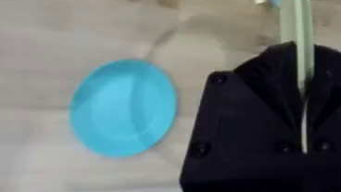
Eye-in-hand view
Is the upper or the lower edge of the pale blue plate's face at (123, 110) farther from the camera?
Lower.
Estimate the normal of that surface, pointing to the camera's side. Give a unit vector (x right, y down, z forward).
(0.02, 0.13, -0.99)
